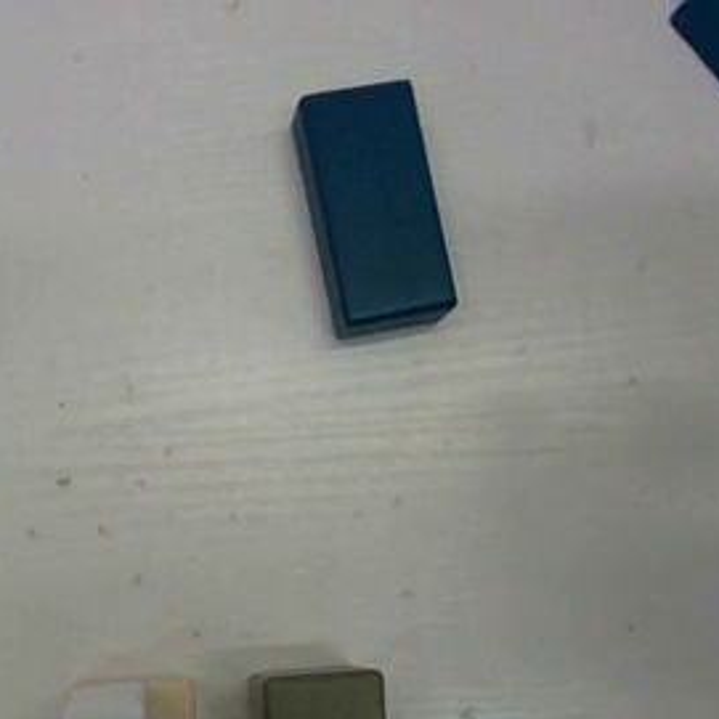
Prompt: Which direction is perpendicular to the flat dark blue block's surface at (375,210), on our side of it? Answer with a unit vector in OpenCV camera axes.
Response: (0.21, -0.25, -0.95)

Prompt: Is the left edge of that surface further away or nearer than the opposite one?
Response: nearer

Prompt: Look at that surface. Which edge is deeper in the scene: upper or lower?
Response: upper

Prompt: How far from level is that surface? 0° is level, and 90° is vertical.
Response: 1°

